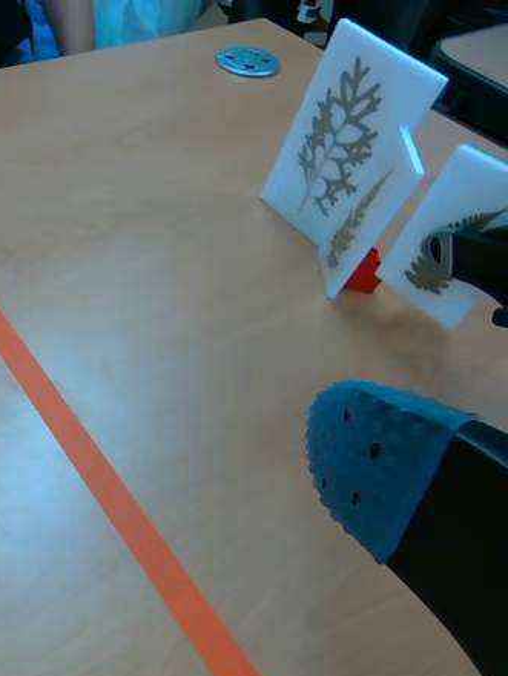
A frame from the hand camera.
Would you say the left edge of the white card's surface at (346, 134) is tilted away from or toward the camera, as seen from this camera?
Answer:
away
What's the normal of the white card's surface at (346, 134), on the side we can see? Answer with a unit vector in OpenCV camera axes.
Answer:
x=-0.72, y=0.23, z=-0.65
